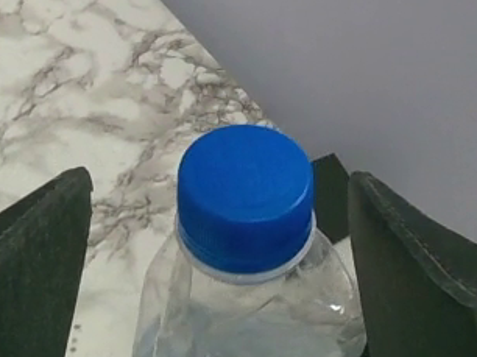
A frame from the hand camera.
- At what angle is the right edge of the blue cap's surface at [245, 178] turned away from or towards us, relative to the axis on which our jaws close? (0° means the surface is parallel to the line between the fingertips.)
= 3 degrees away from us
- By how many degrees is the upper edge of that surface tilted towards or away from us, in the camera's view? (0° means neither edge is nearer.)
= 36 degrees away from us
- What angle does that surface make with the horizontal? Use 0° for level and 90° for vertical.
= 27 degrees
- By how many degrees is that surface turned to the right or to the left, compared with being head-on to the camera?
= 4 degrees to the right
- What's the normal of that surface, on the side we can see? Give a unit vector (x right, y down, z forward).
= x=0.05, y=-0.59, z=-0.81
